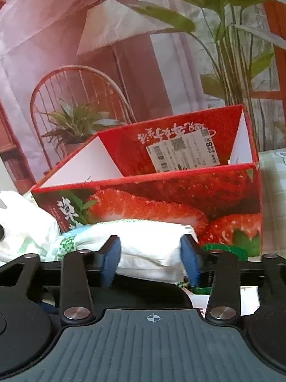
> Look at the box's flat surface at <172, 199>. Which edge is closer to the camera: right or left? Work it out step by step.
Normal (right, down, forward): x=-0.31, y=0.55, z=-0.77
Result: right
